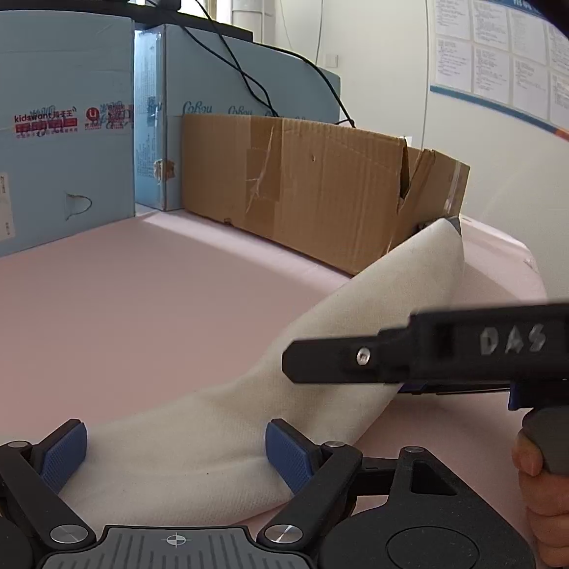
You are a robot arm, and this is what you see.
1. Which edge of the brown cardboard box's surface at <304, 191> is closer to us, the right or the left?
the right edge
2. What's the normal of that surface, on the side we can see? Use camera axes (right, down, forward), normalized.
[-0.63, 0.27, -0.73]
